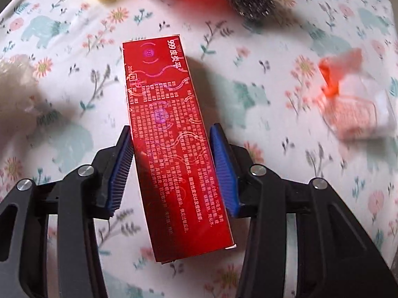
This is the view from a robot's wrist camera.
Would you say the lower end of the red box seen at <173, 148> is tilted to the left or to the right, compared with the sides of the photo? To the right
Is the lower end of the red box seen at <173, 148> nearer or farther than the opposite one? Nearer
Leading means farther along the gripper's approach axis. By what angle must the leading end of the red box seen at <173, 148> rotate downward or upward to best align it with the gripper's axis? Turn it 42° downward
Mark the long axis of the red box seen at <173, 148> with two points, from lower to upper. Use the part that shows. <196, 256> and <152, 37>
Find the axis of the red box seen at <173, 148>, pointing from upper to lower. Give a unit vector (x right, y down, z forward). x=0.23, y=0.95, z=-0.19
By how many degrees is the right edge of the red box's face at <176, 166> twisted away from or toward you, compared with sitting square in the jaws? 0°
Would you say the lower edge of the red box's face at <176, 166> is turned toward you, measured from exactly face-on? Yes
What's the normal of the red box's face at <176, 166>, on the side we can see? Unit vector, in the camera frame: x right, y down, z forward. x=0.12, y=-0.23, z=-0.96
